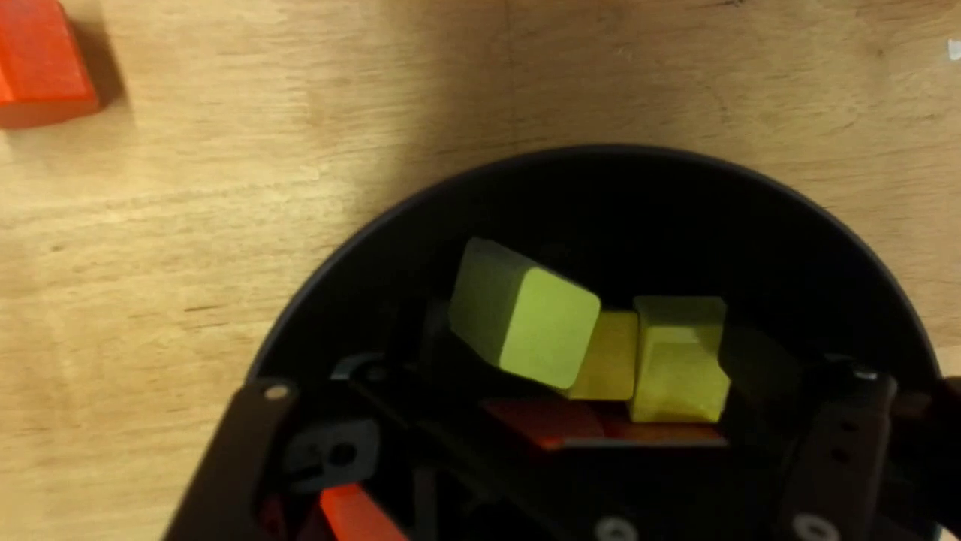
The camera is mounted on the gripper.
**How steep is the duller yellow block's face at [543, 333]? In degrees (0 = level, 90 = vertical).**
17°

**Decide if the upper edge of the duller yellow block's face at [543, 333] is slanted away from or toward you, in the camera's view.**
toward

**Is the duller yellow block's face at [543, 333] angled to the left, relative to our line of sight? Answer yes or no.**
no

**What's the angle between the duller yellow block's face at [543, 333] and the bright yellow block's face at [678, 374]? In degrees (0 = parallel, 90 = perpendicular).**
15°

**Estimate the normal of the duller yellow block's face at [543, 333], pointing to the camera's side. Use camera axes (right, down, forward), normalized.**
(0.31, 0.28, -0.91)

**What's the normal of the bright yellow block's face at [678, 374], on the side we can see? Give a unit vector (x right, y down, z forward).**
(0.04, 0.32, -0.95)

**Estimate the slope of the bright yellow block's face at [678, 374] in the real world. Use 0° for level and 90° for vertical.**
7°

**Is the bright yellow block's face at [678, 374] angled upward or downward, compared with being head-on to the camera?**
down

